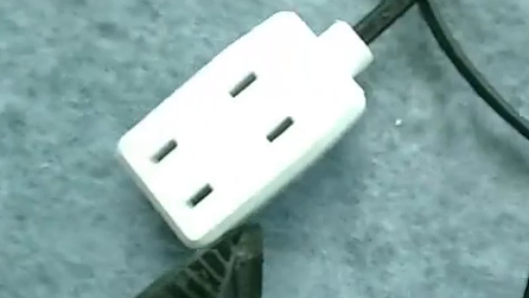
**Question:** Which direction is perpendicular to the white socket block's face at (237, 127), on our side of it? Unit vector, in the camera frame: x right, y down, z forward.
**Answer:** [-0.14, -0.05, -0.99]

